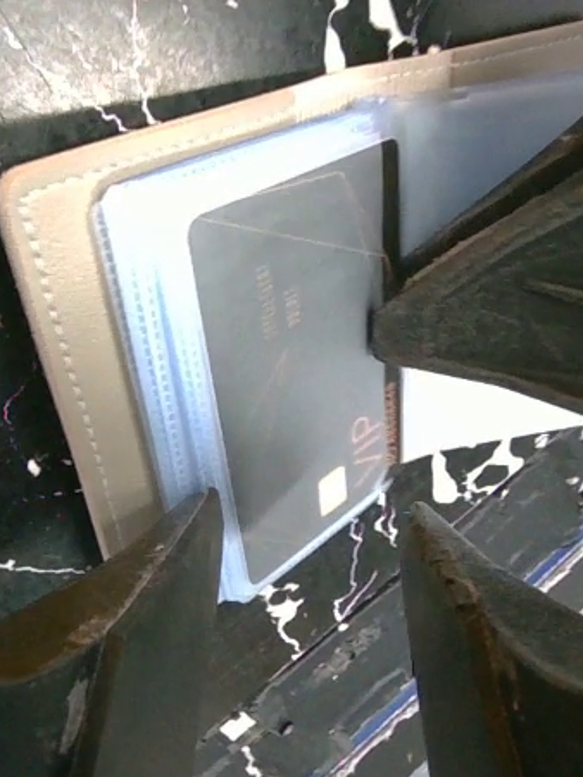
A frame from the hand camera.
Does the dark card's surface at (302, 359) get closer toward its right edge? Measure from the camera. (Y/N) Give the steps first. Normal (right, down, forward): [0.62, 0.34, -0.71]
Result: N
